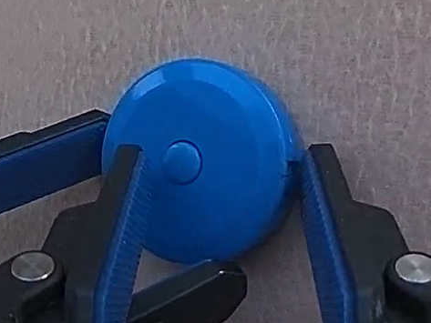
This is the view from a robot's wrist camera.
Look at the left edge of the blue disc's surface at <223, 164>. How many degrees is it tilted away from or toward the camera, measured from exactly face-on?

21 degrees away from the camera

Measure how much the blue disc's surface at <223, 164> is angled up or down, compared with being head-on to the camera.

6 degrees down

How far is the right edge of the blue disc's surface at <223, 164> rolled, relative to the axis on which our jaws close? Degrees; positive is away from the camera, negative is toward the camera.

-21

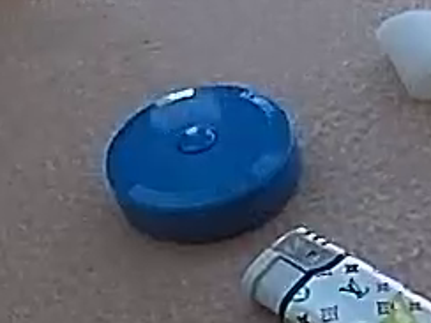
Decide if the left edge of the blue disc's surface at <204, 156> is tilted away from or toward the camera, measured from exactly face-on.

away from the camera

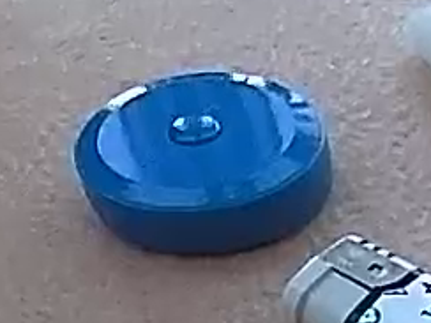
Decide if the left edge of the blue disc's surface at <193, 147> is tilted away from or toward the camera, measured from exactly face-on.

away from the camera

